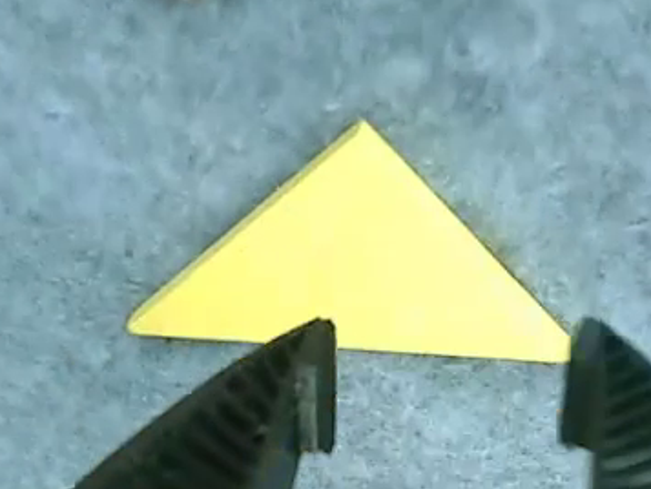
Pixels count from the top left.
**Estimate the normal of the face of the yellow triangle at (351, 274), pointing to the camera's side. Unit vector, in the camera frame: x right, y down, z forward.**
x=-0.09, y=0.47, z=-0.88

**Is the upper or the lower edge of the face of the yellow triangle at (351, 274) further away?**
The lower edge

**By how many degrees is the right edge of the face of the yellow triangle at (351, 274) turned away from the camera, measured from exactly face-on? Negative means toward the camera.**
-4

